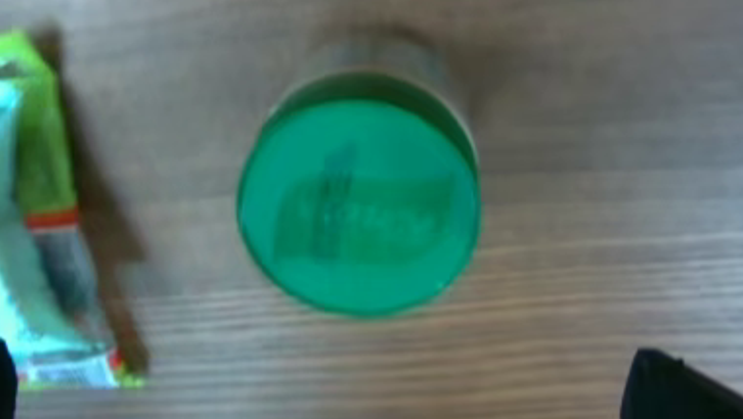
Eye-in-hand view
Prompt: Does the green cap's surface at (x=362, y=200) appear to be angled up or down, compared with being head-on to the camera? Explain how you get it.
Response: Normal (right, down, forward): x=-0.07, y=0.45, z=-0.89
Result: Down.

